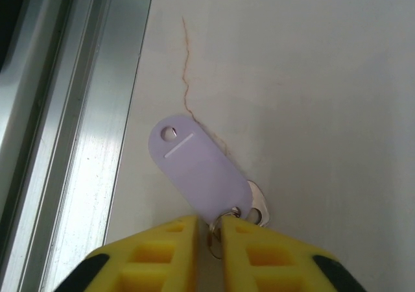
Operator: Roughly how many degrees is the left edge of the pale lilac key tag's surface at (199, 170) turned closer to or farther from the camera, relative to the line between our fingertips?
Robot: 5 degrees closer to the camera
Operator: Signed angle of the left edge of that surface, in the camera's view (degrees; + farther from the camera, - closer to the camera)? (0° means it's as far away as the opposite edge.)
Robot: -3
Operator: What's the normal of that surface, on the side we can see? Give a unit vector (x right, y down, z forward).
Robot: [0.09, -0.13, -0.99]
